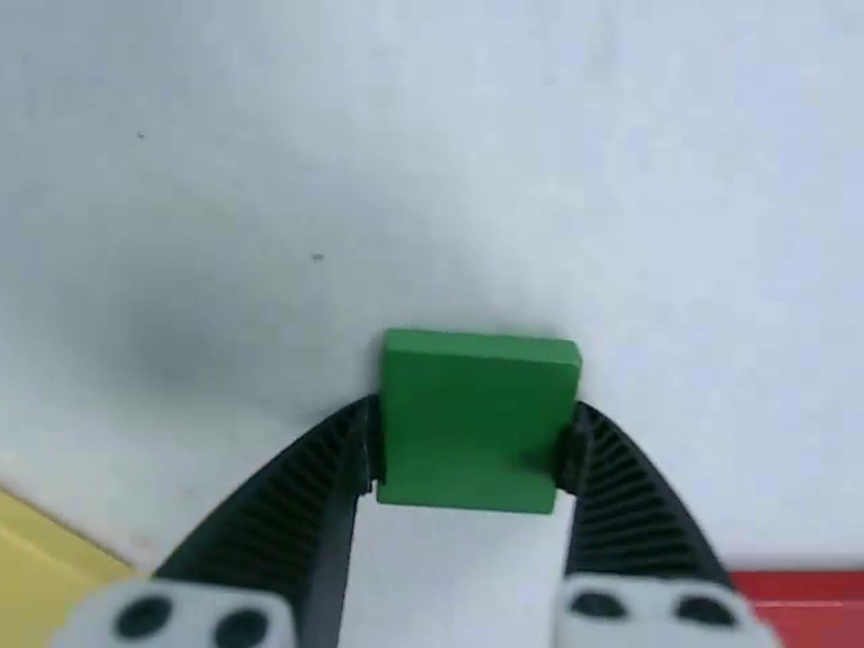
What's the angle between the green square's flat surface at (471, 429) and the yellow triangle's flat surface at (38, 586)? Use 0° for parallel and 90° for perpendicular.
4 deg
